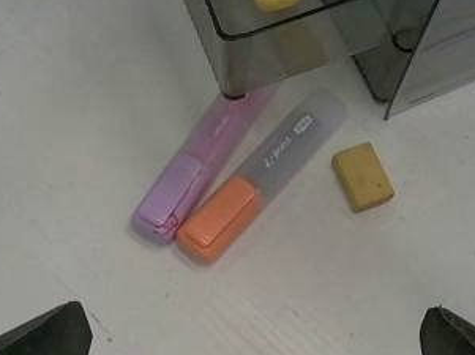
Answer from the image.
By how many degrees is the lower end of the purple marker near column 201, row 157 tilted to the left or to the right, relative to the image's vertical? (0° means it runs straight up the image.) left by 37°
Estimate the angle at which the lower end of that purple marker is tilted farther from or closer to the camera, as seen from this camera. closer by 26°
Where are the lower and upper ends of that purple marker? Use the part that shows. column 143, row 235 and column 260, row 78
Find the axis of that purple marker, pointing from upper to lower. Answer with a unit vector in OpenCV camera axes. x=-0.52, y=0.73, z=-0.44
